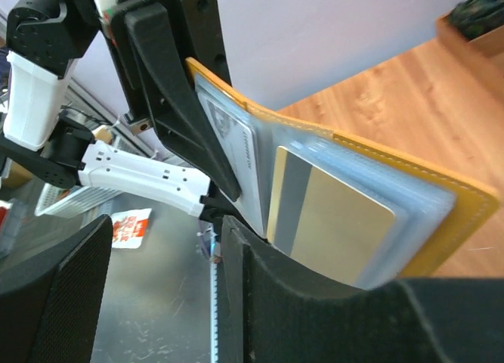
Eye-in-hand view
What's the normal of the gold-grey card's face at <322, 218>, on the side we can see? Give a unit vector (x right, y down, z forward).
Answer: (-0.81, 0.38, -0.45)
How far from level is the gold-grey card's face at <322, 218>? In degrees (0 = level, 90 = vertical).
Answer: 61 deg
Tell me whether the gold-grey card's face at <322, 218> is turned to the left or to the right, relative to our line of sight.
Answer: to the left
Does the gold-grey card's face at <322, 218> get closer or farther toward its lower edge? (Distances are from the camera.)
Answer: farther
